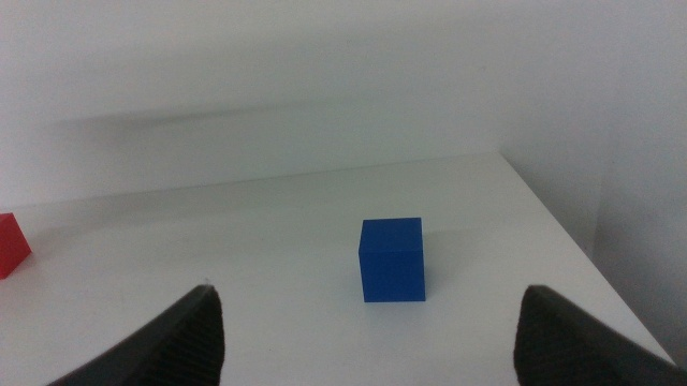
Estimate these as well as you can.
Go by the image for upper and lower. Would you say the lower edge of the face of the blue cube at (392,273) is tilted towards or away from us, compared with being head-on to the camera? Away.
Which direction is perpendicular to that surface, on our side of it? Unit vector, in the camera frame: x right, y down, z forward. [-0.06, 0.51, -0.86]
